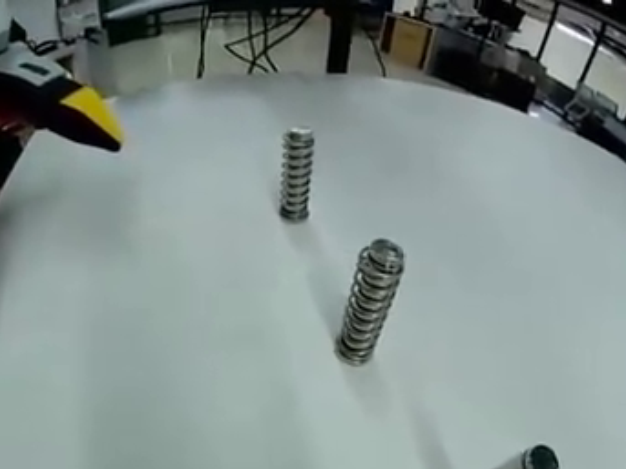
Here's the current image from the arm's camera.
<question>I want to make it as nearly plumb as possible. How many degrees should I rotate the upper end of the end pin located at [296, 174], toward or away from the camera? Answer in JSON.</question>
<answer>{"turn": "away", "degrees": 1}</answer>
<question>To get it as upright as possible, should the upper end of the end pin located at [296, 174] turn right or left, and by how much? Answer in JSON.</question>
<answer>{"turn": "none", "degrees": 0}</answer>
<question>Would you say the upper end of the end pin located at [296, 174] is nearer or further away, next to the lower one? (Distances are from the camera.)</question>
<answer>nearer</answer>
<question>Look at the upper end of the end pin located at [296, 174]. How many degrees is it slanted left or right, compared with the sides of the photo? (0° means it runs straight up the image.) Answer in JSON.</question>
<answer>{"direction": "right", "degrees": 4}</answer>
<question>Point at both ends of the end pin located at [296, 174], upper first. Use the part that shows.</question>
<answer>[300, 128] and [293, 221]</answer>
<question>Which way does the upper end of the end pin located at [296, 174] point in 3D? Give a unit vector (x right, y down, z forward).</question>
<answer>(0.10, -0.77, -0.63)</answer>
